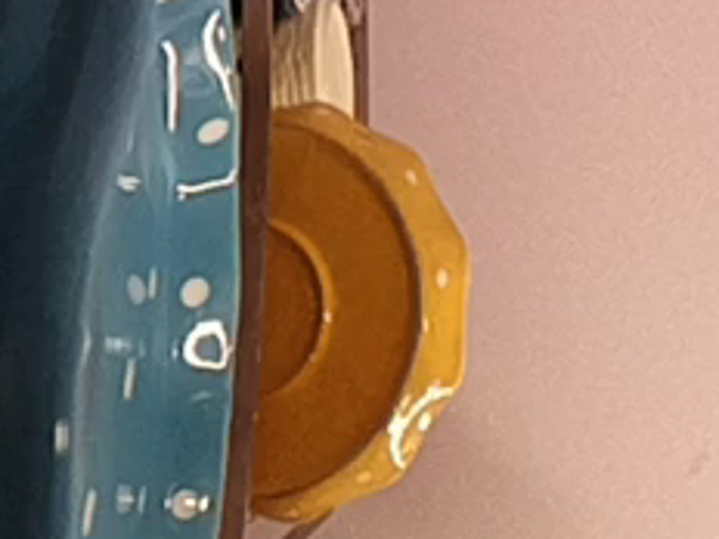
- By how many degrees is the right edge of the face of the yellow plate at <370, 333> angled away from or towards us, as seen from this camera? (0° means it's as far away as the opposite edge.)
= 21 degrees towards us
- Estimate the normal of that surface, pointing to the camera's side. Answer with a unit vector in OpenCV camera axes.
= x=-0.36, y=-0.03, z=-0.93
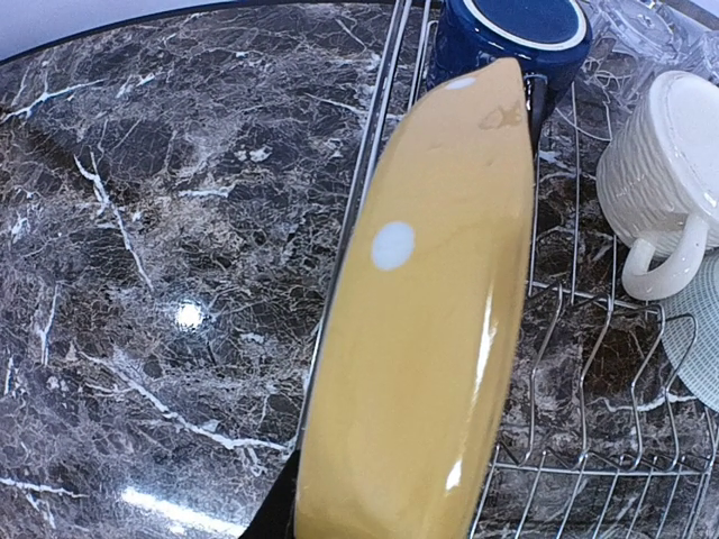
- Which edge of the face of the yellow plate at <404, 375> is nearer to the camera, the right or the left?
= the right edge
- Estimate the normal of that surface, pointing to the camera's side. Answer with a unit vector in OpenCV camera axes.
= x=-0.41, y=-0.26, z=-0.87
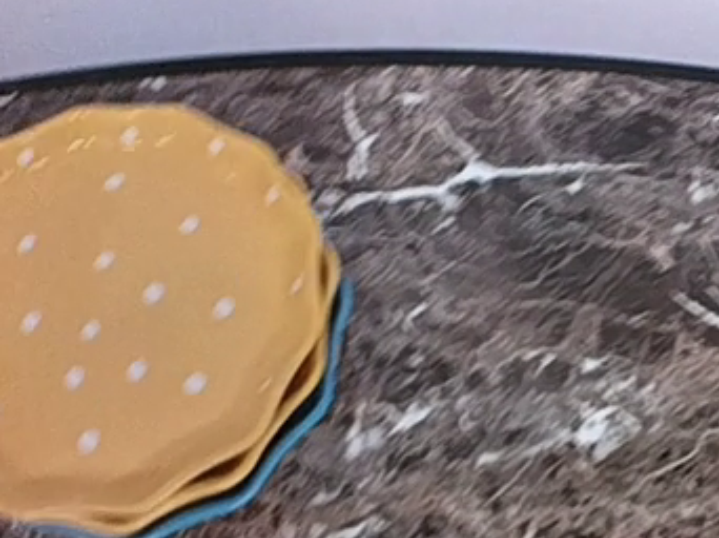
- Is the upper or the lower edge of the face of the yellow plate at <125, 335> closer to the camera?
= the lower edge
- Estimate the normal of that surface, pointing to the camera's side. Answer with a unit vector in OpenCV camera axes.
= x=0.10, y=-0.57, z=-0.82
